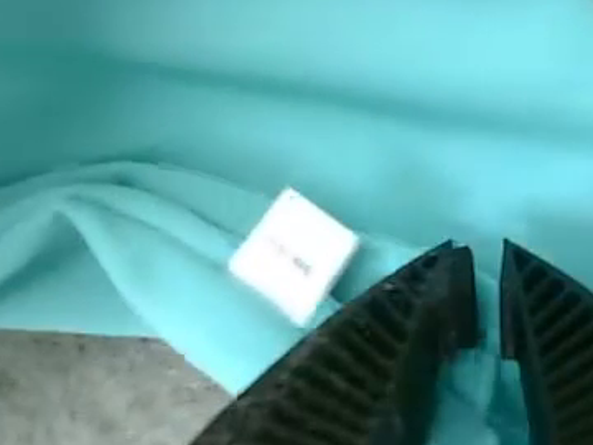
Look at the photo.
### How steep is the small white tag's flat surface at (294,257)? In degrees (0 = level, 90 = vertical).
27°

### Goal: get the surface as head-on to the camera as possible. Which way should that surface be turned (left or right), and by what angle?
Turn it 13° right

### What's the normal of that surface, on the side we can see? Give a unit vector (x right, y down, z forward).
x=-0.23, y=-0.02, z=-0.97

